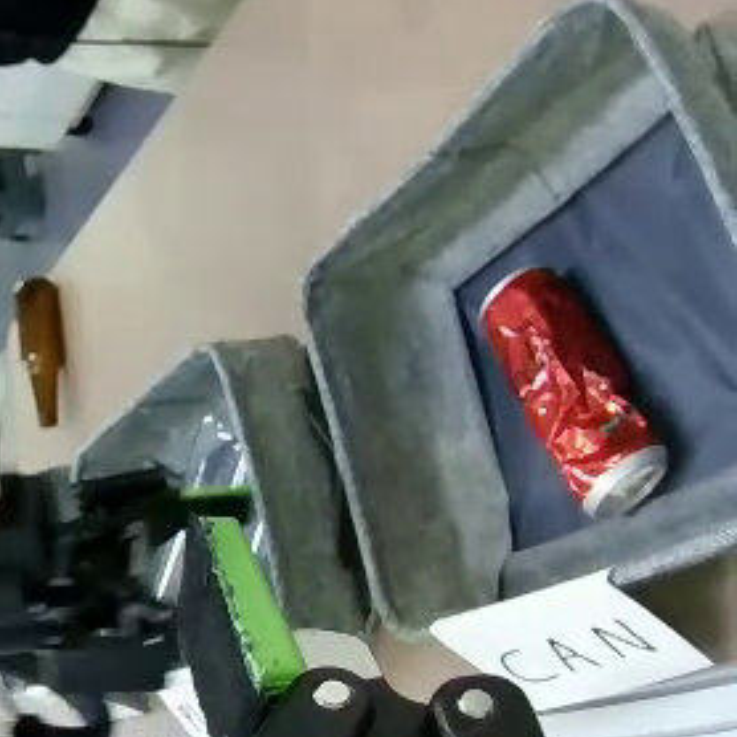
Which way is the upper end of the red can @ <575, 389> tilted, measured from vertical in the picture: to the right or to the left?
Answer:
left
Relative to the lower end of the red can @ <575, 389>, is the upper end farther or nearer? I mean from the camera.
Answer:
farther
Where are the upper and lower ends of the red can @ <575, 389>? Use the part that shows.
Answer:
<509, 275> and <635, 507>
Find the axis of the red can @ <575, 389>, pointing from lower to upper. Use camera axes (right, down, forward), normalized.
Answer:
[-0.39, -0.78, 0.50]
